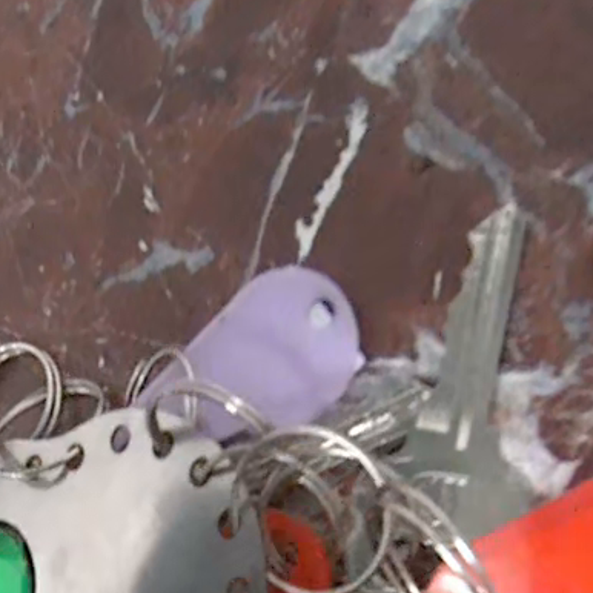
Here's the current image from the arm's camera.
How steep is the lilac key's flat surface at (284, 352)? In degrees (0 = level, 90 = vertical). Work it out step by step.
Normal (right, down, forward): (-0.43, -0.36, -0.83)
Up: (-0.45, -0.33, -0.83)
Result: 2 deg
